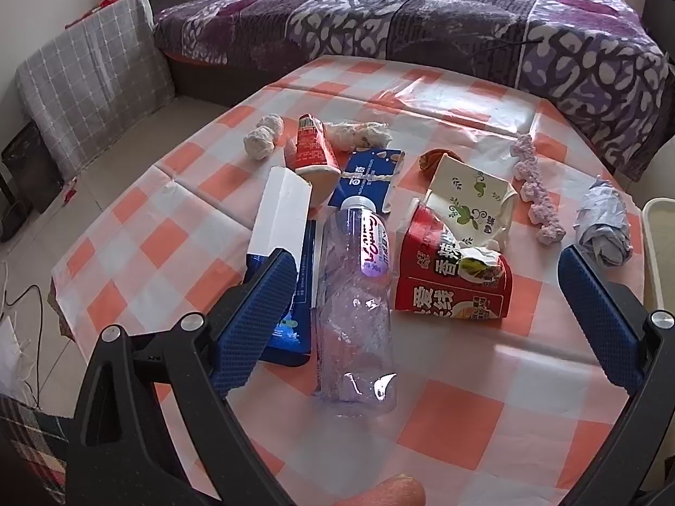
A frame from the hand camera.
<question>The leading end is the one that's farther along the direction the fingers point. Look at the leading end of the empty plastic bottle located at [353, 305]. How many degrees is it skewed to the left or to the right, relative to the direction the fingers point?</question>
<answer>9° left</answer>
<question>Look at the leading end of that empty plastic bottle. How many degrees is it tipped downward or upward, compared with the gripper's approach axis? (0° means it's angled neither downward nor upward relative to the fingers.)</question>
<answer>27° up</answer>
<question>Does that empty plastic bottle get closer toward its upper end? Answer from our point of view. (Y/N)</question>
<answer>N</answer>
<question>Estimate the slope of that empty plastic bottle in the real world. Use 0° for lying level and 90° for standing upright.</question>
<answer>2°</answer>
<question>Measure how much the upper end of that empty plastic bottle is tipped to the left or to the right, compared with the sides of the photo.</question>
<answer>2° left</answer>
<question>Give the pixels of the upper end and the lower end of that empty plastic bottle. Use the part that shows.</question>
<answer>[352, 197] and [359, 411]</answer>
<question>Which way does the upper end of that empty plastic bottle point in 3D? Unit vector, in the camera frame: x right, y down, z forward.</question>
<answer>(0.03, -0.84, 0.54)</answer>
